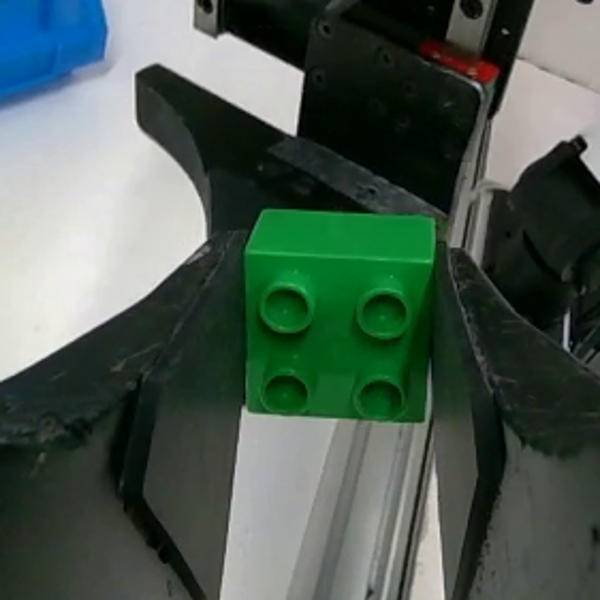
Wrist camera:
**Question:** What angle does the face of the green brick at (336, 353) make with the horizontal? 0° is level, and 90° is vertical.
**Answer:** 65 degrees

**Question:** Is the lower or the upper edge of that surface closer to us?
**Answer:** the upper edge

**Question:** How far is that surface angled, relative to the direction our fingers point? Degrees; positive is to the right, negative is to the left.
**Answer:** -1

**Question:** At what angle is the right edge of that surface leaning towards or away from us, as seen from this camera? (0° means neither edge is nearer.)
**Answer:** 4 degrees towards us

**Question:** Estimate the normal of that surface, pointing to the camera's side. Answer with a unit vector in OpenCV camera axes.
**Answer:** x=-0.10, y=0.50, z=-0.86

